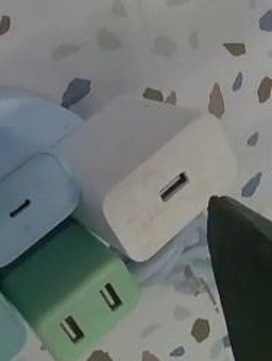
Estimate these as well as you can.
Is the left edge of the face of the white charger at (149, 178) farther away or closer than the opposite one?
closer
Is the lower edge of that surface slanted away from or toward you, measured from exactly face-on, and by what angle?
16 degrees away from me
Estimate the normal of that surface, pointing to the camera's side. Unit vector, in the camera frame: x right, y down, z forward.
[0.53, 0.23, -0.82]
